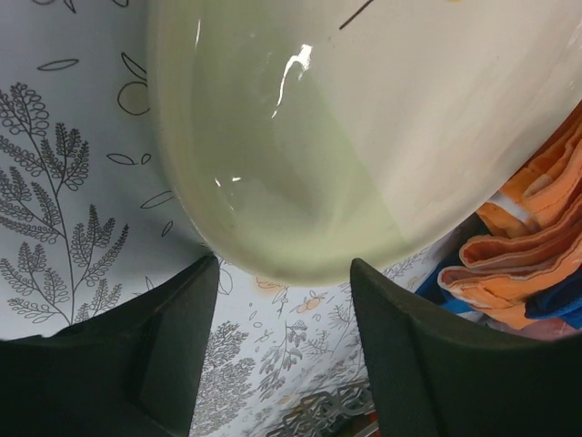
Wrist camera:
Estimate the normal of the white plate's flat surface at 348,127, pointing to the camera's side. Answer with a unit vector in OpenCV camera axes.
x=0.48, y=0.58, z=-0.66

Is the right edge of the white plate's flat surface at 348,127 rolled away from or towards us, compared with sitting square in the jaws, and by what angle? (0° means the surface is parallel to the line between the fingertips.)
away from us by 28 degrees

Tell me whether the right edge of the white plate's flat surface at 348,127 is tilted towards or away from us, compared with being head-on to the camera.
away from us

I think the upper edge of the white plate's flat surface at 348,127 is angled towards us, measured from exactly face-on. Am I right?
yep

